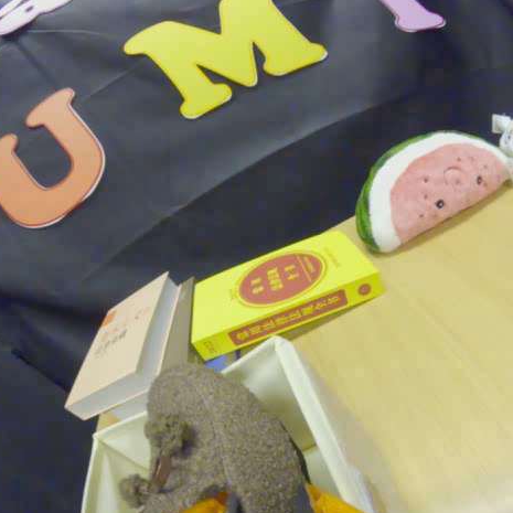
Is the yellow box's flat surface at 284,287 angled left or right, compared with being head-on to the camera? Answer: left
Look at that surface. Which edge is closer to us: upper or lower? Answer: the lower edge
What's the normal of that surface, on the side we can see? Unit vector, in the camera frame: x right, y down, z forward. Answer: [-0.36, -0.81, -0.46]
